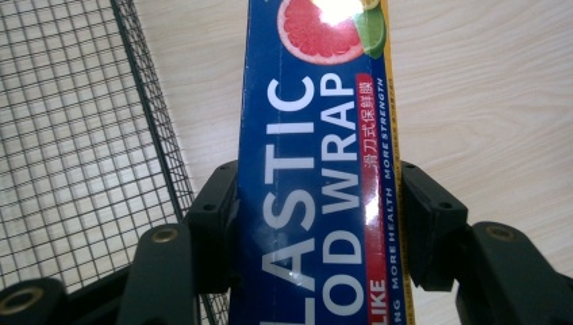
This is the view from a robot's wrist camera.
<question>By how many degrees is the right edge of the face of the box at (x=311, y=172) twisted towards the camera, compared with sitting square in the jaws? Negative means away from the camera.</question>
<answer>5</answer>
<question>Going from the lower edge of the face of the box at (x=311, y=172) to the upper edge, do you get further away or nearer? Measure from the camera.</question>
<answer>further away</answer>
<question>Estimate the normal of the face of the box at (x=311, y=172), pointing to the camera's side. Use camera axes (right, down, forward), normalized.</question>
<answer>(-0.08, -0.27, -0.96)</answer>
